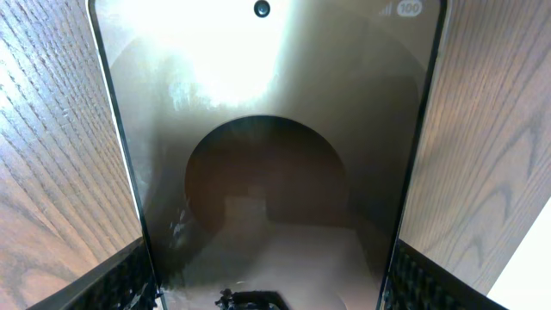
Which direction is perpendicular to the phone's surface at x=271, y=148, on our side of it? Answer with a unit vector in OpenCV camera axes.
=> (-0.02, 0.38, -0.93)
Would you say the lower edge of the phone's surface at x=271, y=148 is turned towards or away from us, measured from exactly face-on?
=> away
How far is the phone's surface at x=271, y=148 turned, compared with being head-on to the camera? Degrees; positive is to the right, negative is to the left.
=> -2
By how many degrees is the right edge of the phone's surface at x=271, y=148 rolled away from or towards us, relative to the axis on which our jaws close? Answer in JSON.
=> {"direction": "towards", "degrees": 1}
